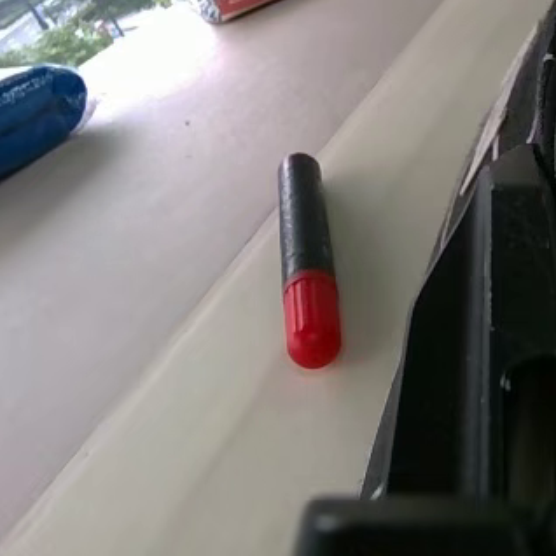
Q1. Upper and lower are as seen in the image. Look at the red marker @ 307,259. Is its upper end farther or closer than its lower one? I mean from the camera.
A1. farther

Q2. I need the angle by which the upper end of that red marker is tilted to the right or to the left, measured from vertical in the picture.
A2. left by 6°

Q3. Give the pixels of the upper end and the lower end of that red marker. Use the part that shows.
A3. 295,154 and 319,367

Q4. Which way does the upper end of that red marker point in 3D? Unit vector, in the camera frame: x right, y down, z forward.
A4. [-0.05, -0.60, 0.80]

